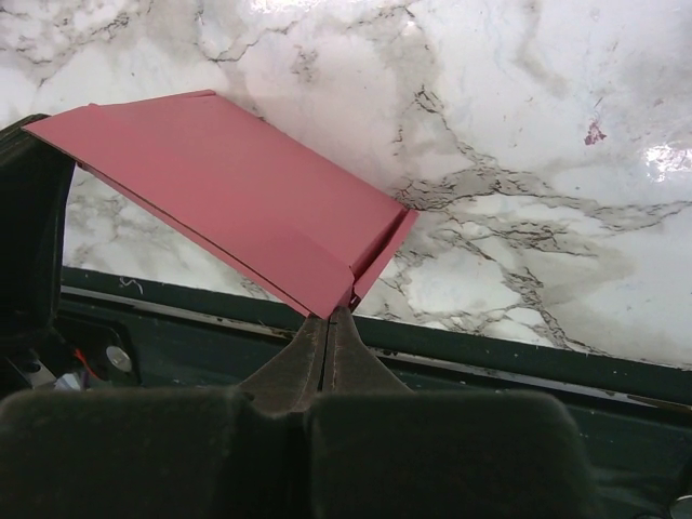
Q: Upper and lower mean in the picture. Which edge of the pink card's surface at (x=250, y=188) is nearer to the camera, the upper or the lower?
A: The lower edge
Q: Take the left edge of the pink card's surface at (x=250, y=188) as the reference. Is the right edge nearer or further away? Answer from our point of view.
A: Further away
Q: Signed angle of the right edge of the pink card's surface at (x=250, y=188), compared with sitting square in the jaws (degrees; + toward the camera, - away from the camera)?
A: -26
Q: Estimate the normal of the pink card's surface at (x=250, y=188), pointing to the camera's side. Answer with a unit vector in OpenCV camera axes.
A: (0.42, -0.71, -0.57)
